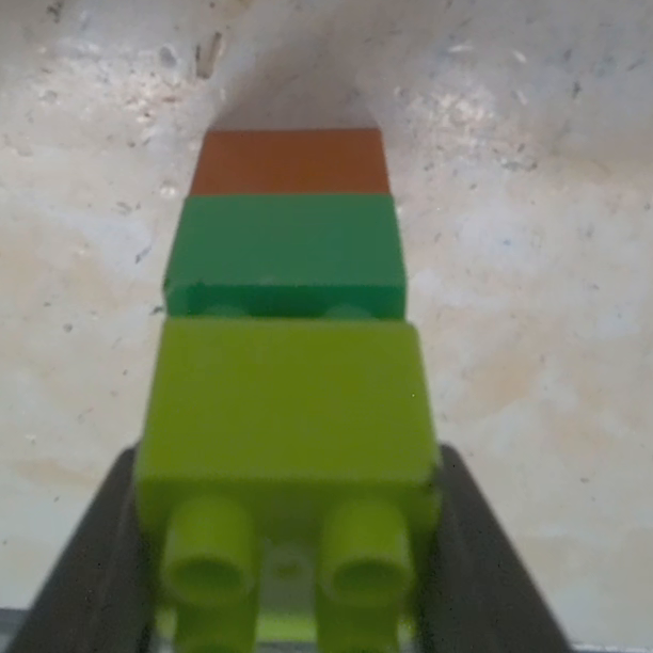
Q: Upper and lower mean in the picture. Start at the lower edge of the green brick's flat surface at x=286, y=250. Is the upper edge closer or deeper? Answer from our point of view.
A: deeper
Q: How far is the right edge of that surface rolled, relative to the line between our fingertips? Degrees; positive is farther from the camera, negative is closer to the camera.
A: -1
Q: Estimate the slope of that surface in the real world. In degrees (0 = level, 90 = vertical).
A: 89 deg
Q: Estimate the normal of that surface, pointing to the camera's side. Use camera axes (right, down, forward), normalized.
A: [0.01, -0.71, -0.70]
